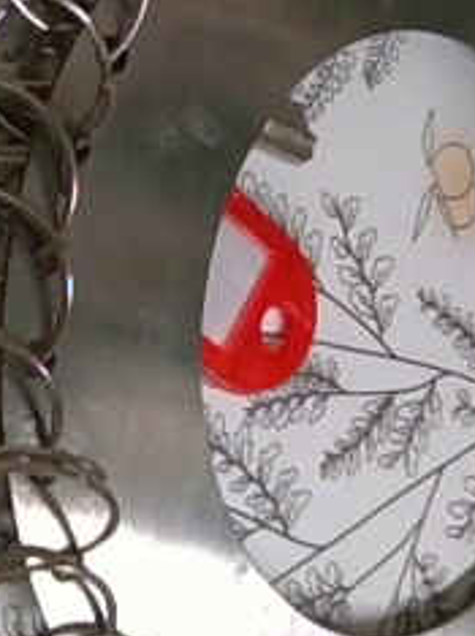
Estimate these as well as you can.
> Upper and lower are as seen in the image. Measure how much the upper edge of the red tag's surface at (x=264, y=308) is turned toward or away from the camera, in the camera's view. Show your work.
Normal (right, down, forward): (0.62, -0.01, -0.78)
Result: 1° away.
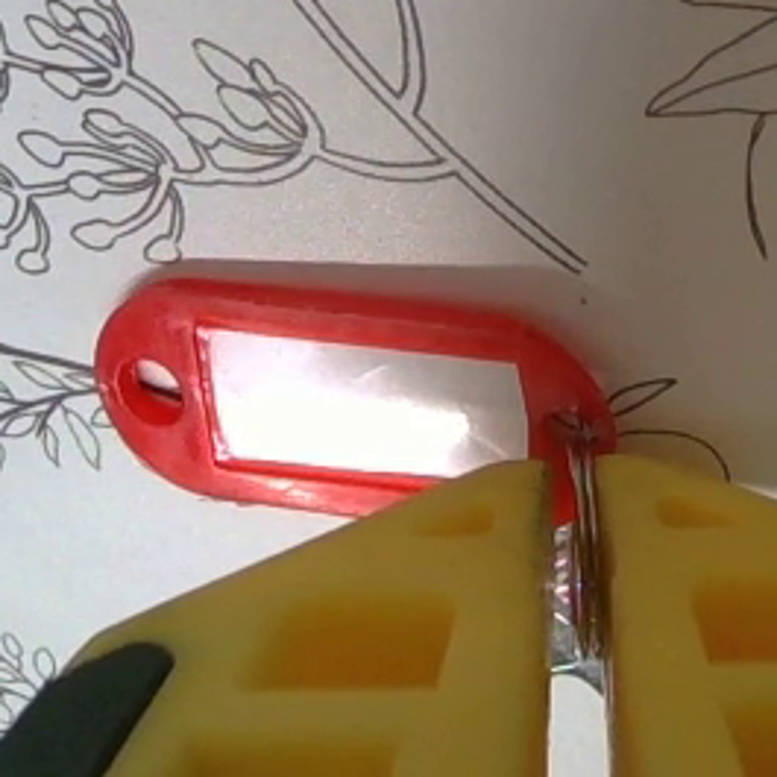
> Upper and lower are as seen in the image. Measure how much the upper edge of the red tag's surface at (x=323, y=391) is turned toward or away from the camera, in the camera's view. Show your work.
Normal (right, down, forward): (-0.32, 0.58, -0.75)
Result: 38° toward.
